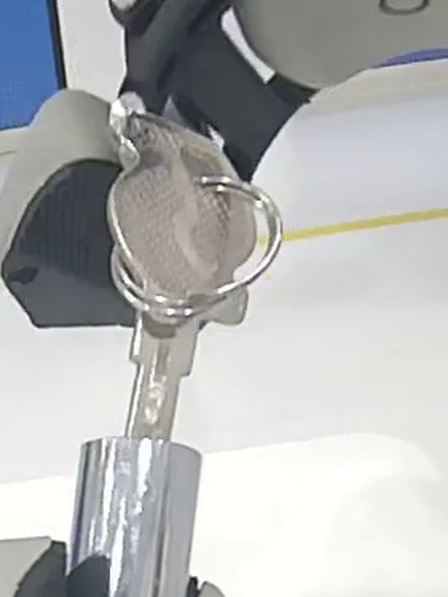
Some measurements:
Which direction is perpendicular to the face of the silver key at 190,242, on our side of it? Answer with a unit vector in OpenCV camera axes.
[0.25, -0.38, -0.89]

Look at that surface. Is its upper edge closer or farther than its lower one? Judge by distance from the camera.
farther

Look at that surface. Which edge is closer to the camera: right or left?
left

